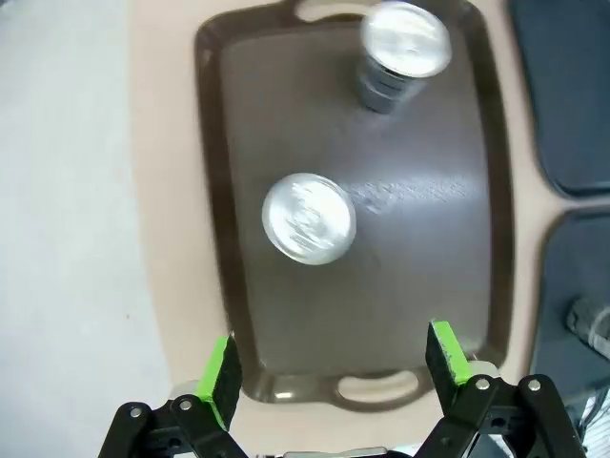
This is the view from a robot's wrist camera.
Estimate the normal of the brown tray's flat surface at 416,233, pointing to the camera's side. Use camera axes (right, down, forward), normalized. [-0.06, 0.14, -0.99]
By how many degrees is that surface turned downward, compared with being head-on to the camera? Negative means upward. 9
